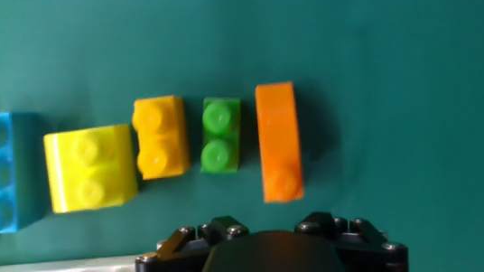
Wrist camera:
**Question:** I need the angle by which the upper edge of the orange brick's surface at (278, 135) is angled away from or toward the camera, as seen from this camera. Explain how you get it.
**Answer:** Normal (right, down, forward): [0.01, -0.14, -0.99]
Result: away by 8 degrees

